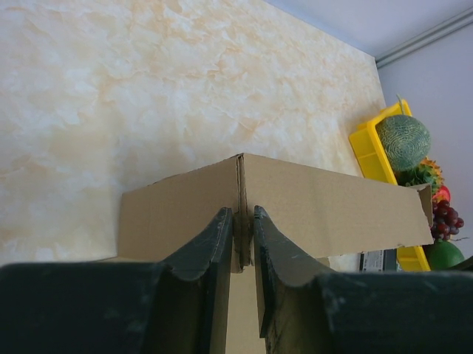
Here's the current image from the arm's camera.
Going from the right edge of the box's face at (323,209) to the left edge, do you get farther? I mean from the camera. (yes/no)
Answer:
No.
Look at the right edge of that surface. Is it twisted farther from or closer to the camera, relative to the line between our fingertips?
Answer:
Farther from the camera.
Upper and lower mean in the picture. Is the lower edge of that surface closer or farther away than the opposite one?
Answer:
Closer.
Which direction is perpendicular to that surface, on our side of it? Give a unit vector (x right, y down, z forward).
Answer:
x=0.62, y=-0.27, z=-0.74
